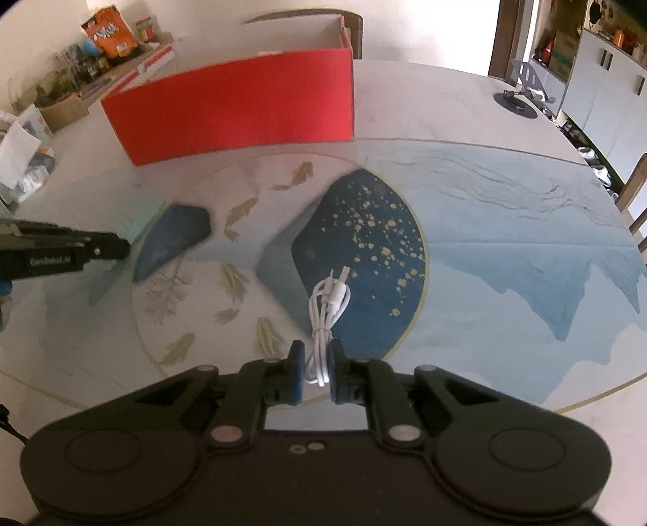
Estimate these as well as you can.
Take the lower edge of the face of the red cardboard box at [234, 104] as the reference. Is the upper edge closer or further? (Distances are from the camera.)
Closer.
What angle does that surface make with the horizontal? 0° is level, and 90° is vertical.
87°.
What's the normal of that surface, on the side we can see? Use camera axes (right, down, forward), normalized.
(-0.02, 0.86, -0.51)
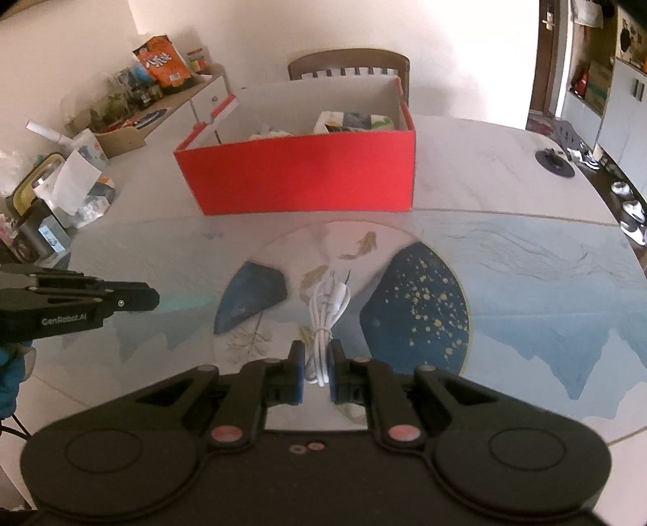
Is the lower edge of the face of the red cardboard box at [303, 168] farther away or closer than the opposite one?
Farther away.
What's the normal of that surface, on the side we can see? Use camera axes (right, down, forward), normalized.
(-0.13, 0.81, -0.58)
